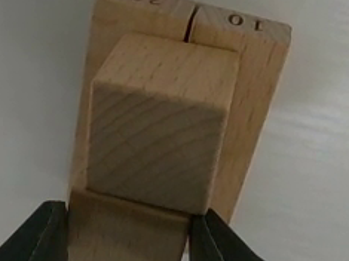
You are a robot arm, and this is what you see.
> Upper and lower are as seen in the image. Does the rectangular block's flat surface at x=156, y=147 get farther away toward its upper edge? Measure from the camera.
No
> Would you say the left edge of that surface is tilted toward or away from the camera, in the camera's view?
Away
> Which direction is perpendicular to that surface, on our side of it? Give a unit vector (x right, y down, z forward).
x=-0.17, y=0.43, z=-0.89
